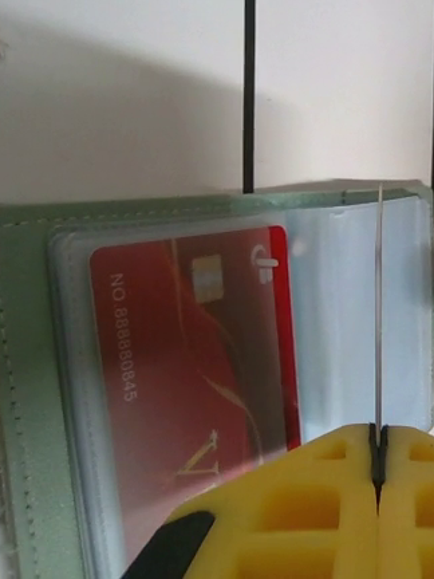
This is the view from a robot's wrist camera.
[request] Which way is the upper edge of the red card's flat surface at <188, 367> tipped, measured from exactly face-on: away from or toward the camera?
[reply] toward the camera
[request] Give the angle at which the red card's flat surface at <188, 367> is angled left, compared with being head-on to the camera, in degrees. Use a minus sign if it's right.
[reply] -35
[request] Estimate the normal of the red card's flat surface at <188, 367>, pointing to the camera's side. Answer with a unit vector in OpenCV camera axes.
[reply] [0.59, 0.09, -0.80]
